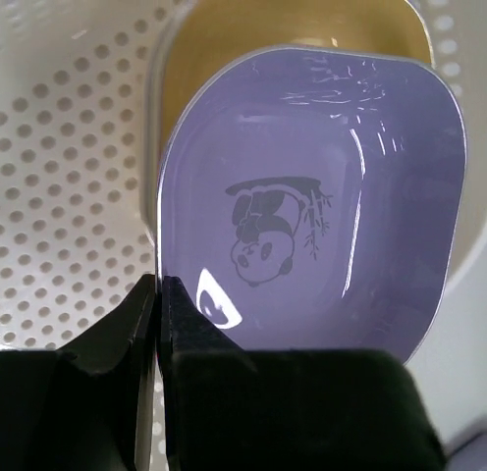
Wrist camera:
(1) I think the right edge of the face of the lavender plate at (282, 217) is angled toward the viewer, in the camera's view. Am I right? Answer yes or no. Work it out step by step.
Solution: Normal (right, down, forward): (0.38, 0.20, -0.90)
Result: No
